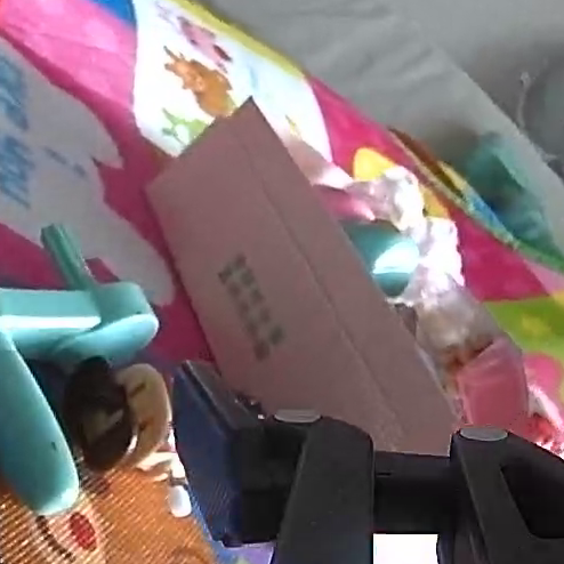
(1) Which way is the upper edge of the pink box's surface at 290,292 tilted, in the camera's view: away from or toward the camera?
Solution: Away from the camera.
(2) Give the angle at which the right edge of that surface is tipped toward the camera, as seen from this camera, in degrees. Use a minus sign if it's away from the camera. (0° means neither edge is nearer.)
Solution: 37
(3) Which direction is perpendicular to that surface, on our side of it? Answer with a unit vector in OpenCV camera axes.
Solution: (-0.56, -0.39, -0.73)
